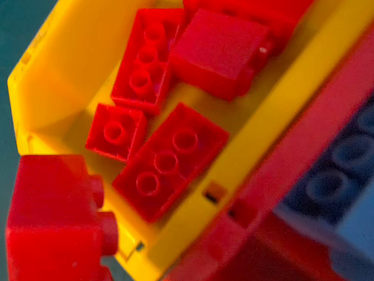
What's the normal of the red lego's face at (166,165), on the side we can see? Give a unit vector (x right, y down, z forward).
(0.03, -0.22, -0.98)
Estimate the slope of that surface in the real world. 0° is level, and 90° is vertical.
4°
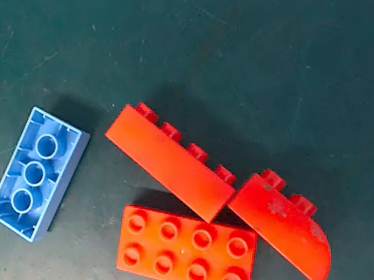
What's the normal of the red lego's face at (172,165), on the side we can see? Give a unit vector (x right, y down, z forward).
(-0.09, -0.10, -0.99)
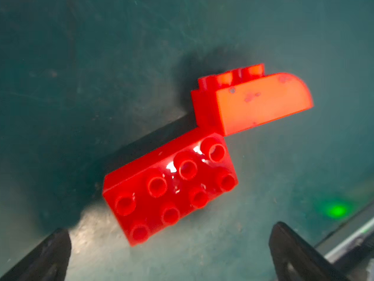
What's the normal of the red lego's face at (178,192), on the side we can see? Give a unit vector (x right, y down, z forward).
(0.27, 0.20, -0.94)
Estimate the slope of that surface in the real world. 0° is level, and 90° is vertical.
6°
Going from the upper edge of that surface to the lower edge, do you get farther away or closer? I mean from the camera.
farther away
